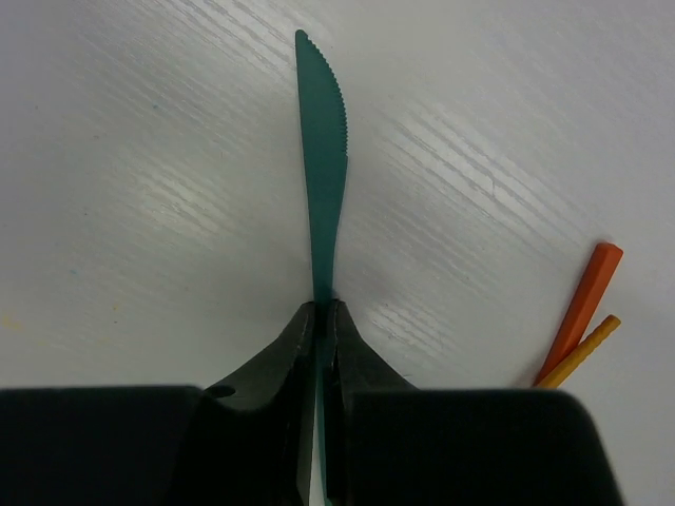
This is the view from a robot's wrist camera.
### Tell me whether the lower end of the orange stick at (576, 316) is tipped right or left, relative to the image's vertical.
left

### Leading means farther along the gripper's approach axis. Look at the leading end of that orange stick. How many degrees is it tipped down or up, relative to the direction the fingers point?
62° up

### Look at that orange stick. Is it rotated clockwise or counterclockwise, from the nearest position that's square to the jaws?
clockwise

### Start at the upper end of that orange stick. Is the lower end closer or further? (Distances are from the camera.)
further

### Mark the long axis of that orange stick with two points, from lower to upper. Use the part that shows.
(541, 386) and (612, 244)

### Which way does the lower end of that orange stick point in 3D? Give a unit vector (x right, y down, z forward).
(-0.22, 0.91, 0.36)

